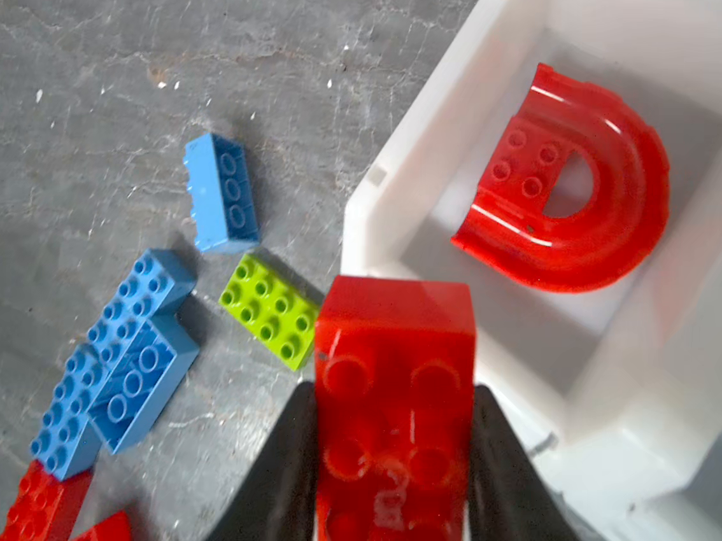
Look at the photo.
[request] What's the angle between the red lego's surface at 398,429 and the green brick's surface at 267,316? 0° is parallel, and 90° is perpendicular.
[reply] 24 degrees
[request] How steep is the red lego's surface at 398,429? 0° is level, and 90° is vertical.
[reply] 24 degrees
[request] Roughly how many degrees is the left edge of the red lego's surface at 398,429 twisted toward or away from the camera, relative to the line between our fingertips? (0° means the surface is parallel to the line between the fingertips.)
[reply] 3 degrees away
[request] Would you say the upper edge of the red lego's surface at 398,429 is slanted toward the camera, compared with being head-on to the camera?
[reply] yes
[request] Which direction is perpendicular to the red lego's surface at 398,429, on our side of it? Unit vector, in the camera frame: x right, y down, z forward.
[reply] x=-0.12, y=0.33, z=-0.93
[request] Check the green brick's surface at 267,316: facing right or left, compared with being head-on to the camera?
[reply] left
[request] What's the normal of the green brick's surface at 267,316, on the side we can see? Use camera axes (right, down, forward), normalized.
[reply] x=-0.37, y=0.00, z=-0.93
